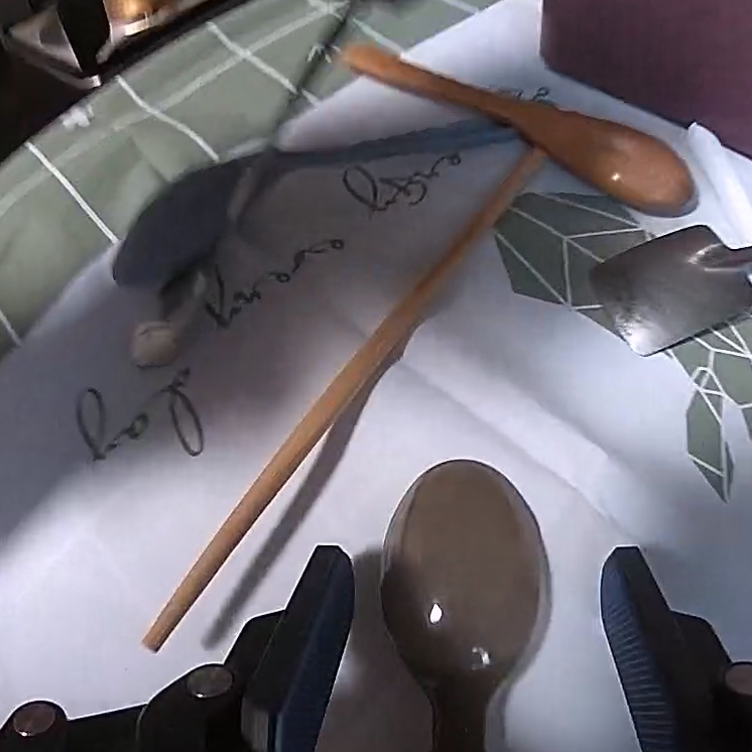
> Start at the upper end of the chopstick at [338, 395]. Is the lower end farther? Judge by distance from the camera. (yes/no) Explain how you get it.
Ends: lower [149, 650]; upper [545, 152]
Axis, upper to lower (right, down, forward): [-0.58, 0.73, -0.36]
Result: no
